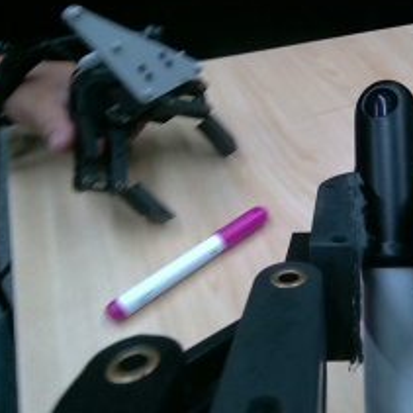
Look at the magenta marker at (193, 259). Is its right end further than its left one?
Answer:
Yes.
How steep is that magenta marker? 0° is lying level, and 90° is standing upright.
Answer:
1 degree.
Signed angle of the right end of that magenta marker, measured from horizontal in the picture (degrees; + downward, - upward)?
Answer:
-34
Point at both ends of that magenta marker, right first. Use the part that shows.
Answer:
(266, 210) and (109, 315)
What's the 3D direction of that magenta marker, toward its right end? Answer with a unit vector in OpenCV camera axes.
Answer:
x=0.81, y=-0.51, z=0.28
